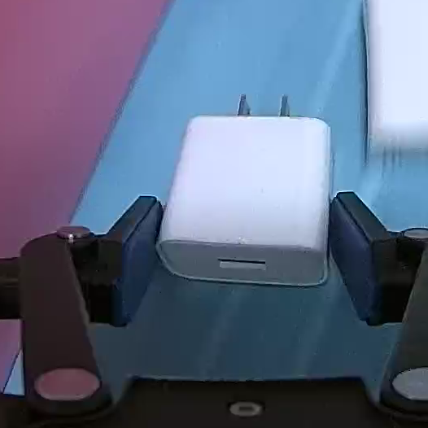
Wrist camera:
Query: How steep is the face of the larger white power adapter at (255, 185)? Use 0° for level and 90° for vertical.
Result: 10 deg
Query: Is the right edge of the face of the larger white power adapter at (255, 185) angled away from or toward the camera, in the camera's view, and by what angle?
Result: 6 deg toward the camera
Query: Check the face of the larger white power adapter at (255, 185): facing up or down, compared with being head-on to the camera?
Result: up
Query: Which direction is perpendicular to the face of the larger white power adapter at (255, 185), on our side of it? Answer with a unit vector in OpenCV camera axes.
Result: [-0.15, -0.47, -0.87]
